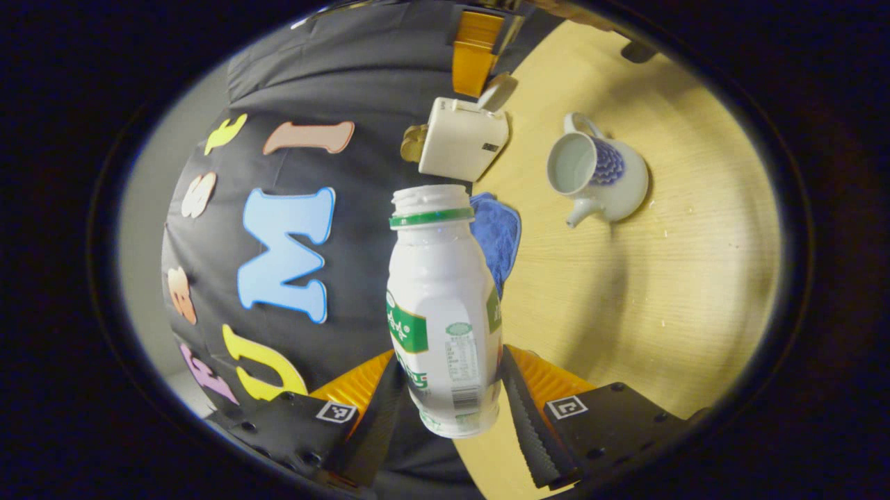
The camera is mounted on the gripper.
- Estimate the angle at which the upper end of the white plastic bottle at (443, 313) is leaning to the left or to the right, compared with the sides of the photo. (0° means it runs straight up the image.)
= Left by 5 deg.
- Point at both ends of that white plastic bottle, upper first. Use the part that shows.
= (432, 185) and (455, 438)
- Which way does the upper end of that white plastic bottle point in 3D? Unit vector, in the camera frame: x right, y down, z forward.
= [-0.07, -1.00, -0.03]
